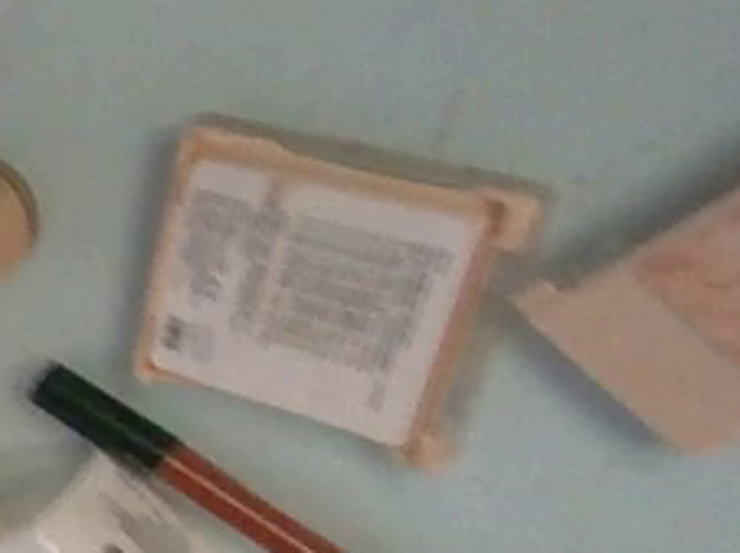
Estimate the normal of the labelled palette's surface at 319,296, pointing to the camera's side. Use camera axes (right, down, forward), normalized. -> x=-0.29, y=0.40, z=-0.87
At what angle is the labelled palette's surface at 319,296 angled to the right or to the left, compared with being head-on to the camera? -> 20 degrees to the left
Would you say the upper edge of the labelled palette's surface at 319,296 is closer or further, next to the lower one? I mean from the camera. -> closer
